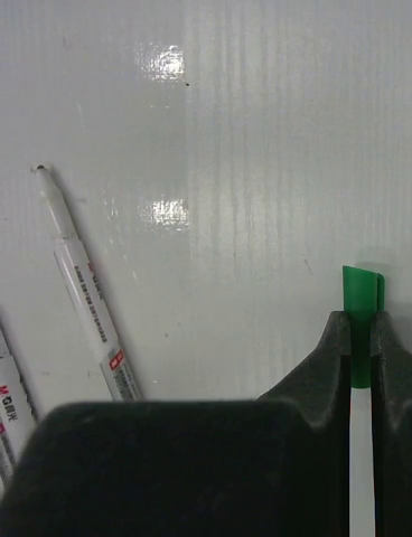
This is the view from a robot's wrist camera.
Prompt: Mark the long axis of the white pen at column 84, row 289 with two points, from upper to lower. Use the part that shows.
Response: column 38, row 166 and column 127, row 404

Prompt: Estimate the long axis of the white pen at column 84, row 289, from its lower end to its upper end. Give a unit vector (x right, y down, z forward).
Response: (-0.32, -0.95, 0.07)

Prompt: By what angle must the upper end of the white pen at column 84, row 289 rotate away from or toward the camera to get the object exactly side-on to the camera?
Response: Turn it toward the camera by 6 degrees.

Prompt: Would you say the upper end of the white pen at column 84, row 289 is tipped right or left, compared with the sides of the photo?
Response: Left.

